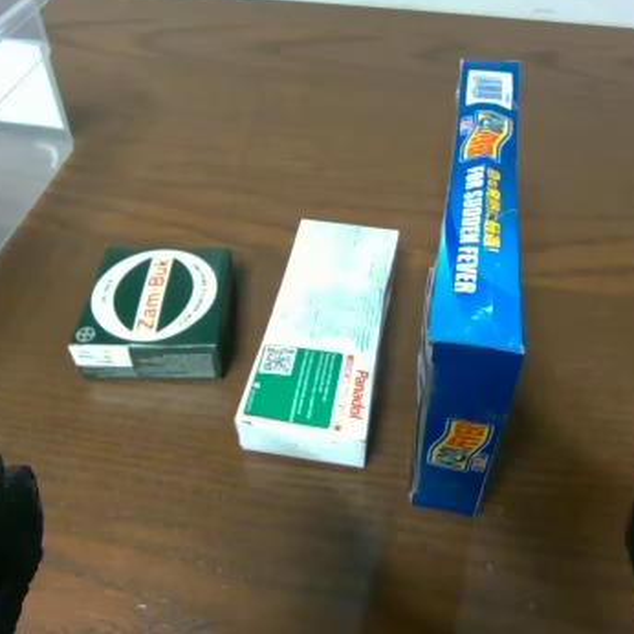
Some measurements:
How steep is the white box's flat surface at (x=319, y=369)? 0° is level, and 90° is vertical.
4 degrees

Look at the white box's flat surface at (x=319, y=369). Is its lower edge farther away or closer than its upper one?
closer

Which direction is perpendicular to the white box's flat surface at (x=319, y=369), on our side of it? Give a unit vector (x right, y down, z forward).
[-0.01, -0.60, -0.80]

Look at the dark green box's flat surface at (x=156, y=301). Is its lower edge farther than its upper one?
no

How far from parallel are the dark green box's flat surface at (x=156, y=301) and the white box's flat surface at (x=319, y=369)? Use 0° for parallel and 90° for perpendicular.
3 degrees

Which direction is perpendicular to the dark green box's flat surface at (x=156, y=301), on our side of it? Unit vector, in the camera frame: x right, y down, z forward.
[0.00, -0.65, -0.76]

